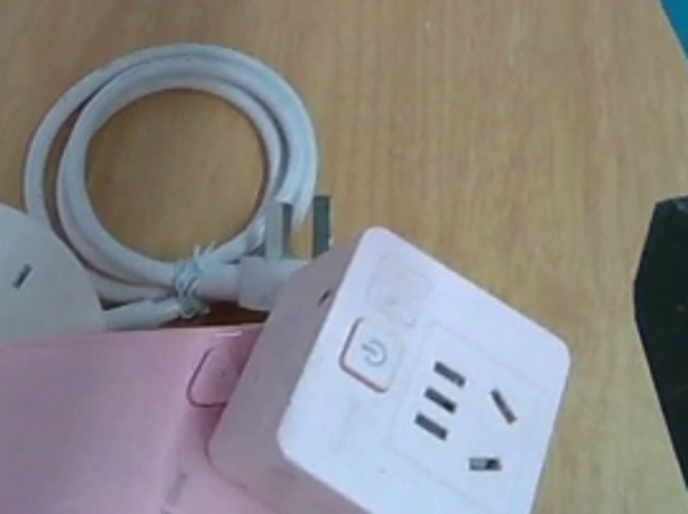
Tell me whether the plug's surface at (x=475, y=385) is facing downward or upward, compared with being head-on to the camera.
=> up
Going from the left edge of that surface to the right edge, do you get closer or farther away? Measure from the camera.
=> farther away
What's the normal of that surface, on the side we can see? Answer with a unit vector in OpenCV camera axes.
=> x=0.31, y=-0.32, z=-0.89
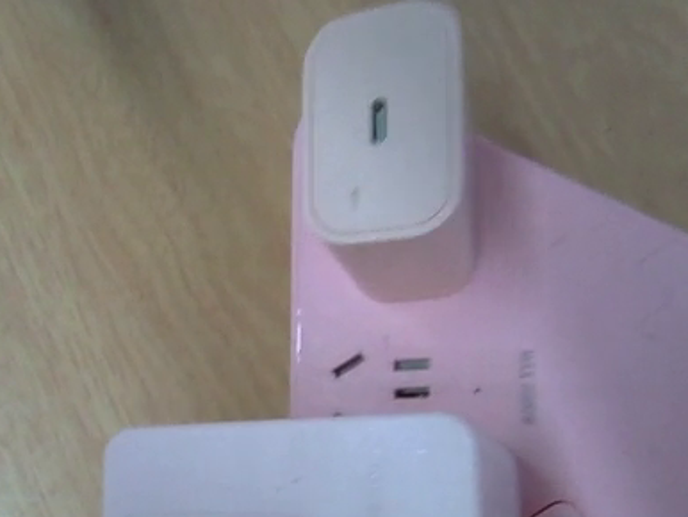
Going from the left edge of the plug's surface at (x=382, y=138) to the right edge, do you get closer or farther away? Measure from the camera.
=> closer
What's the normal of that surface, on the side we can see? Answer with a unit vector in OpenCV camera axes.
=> x=-0.21, y=-0.29, z=-0.93
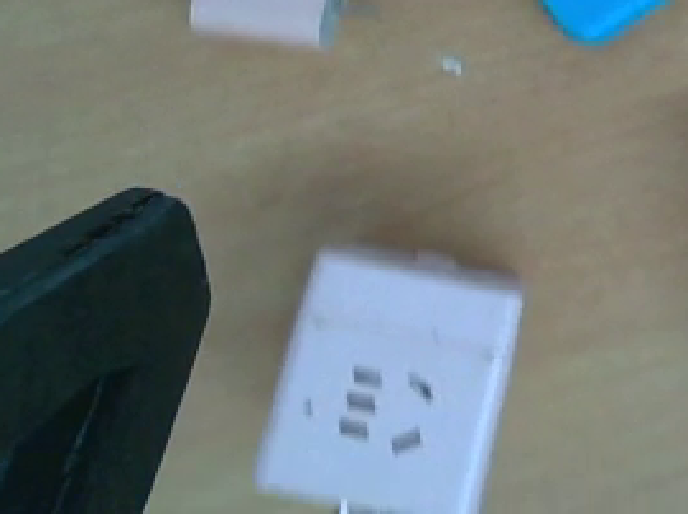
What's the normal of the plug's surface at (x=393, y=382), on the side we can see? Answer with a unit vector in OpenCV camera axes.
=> x=-0.18, y=0.04, z=-0.98
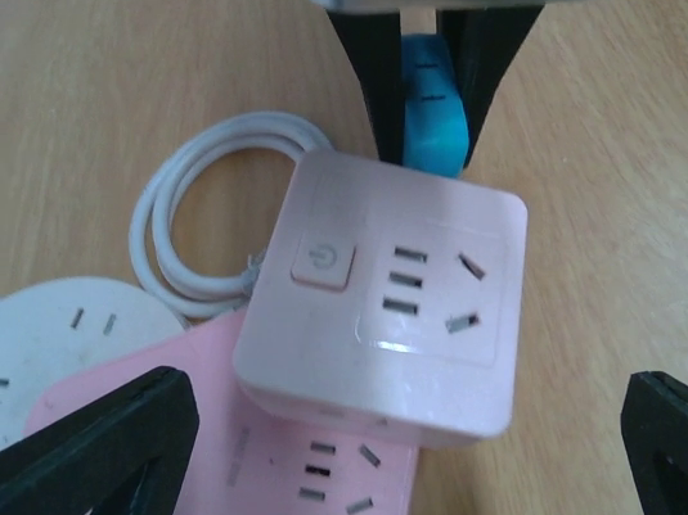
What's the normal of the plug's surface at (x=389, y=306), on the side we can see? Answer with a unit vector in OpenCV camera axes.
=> x=-0.04, y=-0.34, z=-0.94
